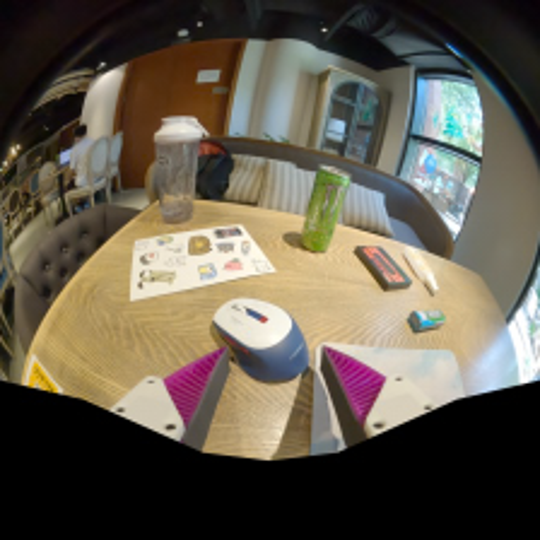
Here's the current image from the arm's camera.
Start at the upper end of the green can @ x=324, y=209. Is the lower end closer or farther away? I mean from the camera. Farther away
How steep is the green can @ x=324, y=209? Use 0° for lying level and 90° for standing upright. 89°
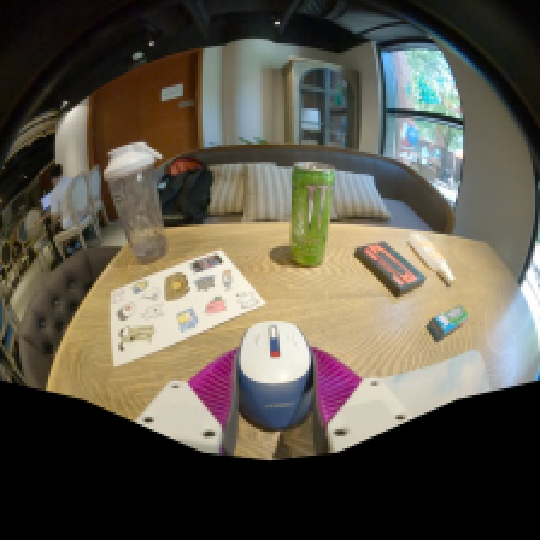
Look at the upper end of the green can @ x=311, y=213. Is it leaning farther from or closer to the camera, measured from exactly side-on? Closer
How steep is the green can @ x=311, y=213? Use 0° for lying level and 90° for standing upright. 88°
